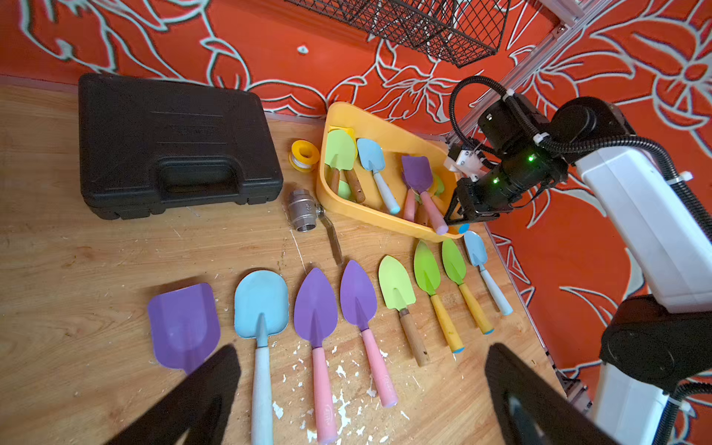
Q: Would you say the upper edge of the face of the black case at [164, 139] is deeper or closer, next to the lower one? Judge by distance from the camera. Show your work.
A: Normal (right, down, forward): x=0.45, y=-0.42, z=-0.79
Result: Deeper
